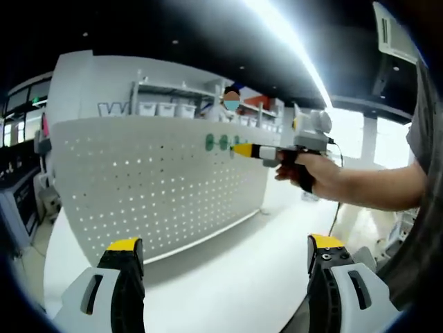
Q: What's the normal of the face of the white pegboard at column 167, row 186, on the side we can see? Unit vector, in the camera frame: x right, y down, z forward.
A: [0.68, 0.22, -0.70]
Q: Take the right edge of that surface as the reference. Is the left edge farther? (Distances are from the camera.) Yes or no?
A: no
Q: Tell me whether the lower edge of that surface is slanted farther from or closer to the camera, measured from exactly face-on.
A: farther
